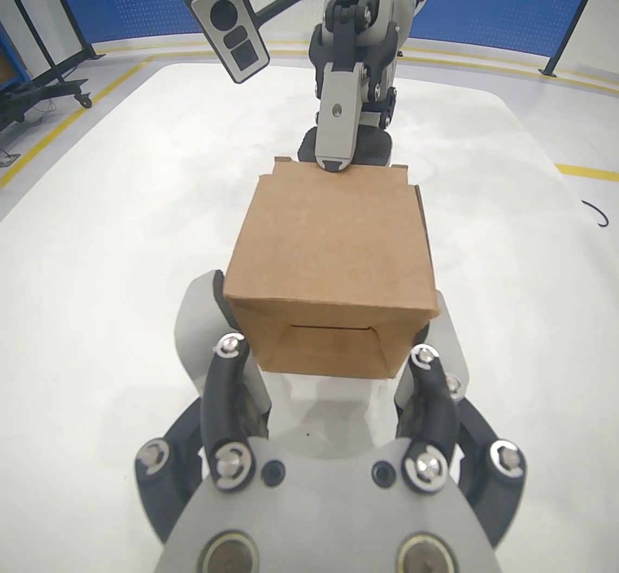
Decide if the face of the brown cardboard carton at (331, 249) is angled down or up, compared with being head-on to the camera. up
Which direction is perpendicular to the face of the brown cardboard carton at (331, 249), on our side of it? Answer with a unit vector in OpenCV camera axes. [-0.06, -0.60, -0.79]
